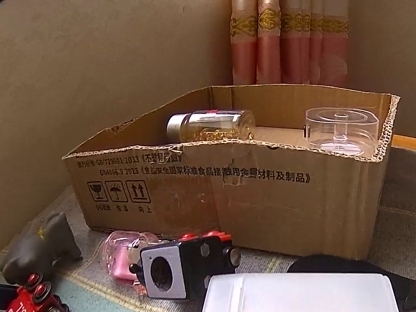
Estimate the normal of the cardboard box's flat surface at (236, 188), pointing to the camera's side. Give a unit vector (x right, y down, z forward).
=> (-0.48, 0.38, -0.79)
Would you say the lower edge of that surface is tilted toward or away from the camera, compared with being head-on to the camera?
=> away
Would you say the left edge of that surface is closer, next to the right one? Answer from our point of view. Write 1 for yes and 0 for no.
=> 0
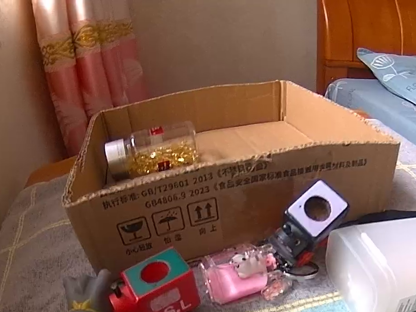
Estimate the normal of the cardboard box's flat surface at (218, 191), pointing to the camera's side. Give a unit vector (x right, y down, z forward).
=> (0.23, 0.38, -0.89)
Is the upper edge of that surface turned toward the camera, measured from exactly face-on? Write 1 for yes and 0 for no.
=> 1
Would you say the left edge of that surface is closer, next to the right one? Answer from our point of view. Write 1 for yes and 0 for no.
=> 1
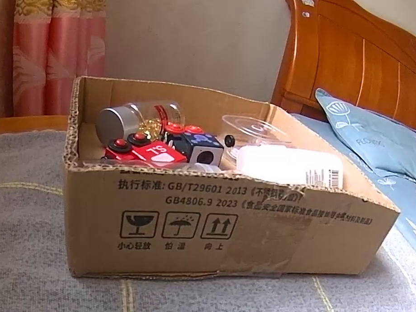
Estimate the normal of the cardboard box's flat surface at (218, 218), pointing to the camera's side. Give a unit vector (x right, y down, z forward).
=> (0.31, 0.44, -0.84)
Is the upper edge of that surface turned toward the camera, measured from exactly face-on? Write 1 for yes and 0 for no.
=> 1
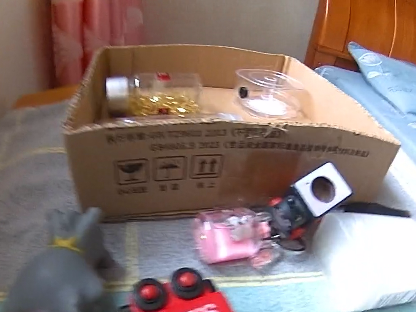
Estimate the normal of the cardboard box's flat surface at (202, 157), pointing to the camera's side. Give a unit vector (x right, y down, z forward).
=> (0.22, 0.55, -0.81)
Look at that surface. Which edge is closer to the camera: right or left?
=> left
